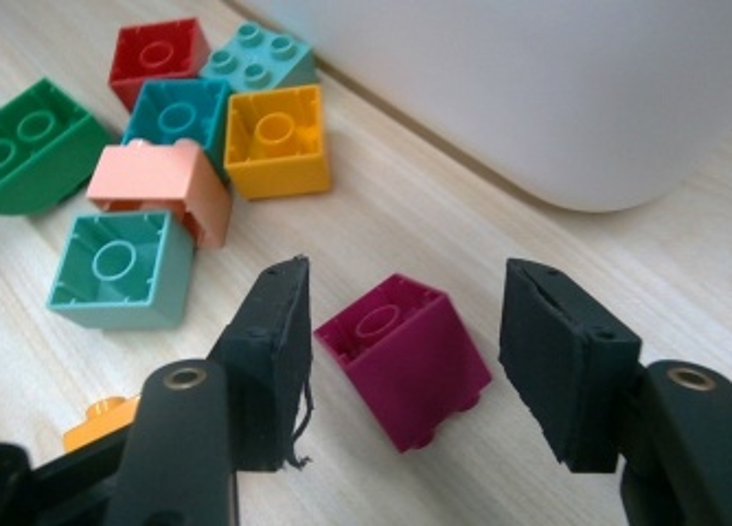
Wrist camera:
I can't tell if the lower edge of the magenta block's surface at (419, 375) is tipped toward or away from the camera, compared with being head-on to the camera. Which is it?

Away.

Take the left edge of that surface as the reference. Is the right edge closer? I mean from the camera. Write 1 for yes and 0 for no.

0

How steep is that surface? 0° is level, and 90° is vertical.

44°.

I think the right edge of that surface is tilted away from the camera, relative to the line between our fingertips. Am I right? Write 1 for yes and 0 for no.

1

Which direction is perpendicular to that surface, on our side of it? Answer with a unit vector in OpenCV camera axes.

x=0.32, y=0.20, z=-0.93

